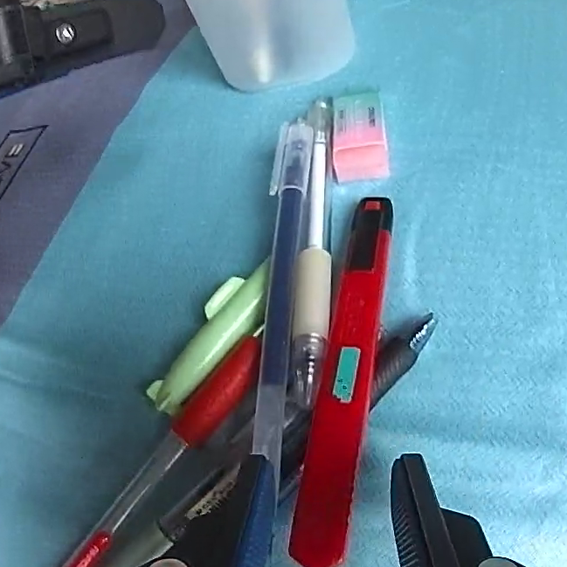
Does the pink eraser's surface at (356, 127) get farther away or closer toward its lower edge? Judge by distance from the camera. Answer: Closer
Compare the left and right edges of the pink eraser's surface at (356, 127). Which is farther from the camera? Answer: Left
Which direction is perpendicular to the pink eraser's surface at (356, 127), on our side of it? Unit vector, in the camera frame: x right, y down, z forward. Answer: (-0.33, -0.50, -0.80)
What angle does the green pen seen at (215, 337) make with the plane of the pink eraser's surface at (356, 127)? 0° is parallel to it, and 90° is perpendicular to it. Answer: 2°
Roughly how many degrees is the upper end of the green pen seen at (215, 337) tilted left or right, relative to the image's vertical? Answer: 37° right
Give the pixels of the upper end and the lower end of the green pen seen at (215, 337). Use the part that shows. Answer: (273, 264) and (159, 411)
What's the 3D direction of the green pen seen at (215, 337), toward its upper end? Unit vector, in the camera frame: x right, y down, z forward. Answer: (0.61, -0.77, 0.19)
